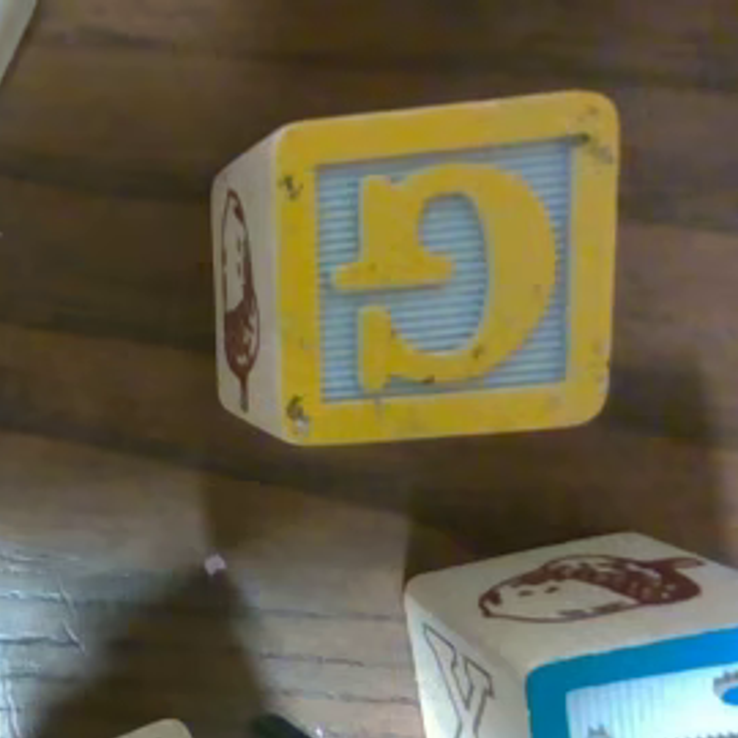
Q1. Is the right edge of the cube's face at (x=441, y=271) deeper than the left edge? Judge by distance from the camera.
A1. Yes.

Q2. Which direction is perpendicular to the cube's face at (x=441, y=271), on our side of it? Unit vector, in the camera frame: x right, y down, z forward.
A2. [0.33, 0.06, -0.94]

